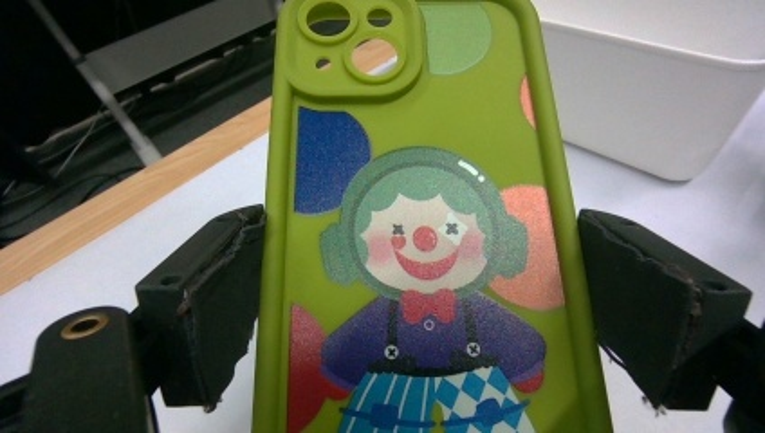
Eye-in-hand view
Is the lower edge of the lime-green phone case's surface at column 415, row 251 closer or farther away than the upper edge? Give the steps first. Normal (right, down, forward): (0.00, -0.29, -0.96)
Result: Closer
